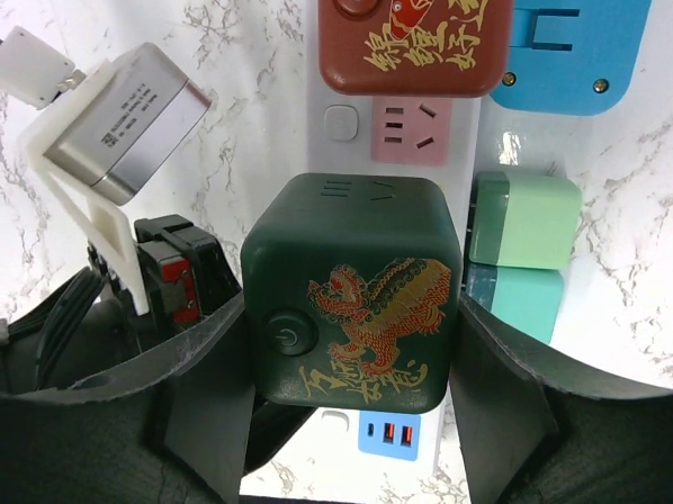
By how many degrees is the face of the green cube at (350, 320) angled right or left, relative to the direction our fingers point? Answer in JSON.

{"direction": "left", "degrees": 5}

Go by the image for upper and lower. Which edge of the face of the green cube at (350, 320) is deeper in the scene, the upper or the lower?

lower

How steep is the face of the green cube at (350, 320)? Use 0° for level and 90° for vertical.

9°

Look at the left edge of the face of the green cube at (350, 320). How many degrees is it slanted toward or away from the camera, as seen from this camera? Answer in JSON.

{"direction": "away", "degrees": 5}

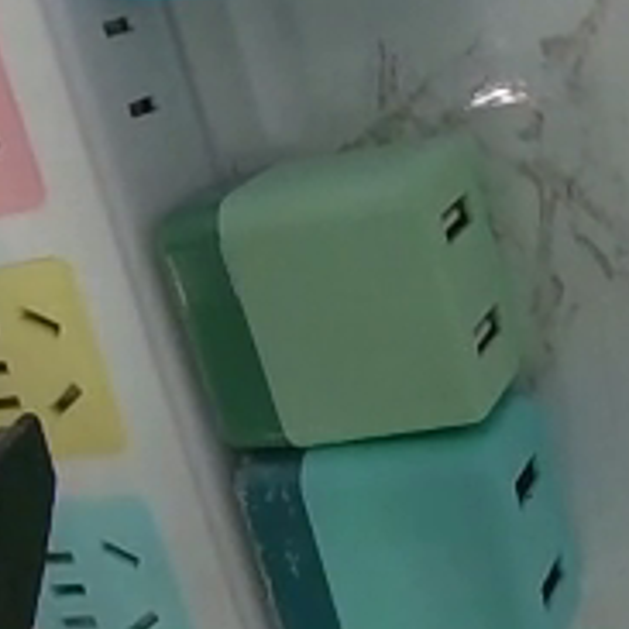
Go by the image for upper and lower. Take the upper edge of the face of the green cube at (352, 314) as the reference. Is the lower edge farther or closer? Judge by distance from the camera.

farther

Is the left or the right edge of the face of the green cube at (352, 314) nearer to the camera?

right

